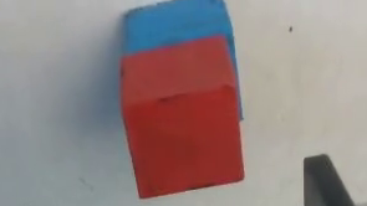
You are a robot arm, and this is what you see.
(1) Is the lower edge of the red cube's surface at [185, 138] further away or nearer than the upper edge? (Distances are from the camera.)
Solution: further away
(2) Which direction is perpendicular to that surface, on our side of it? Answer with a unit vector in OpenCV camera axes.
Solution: x=0.06, y=0.45, z=-0.89
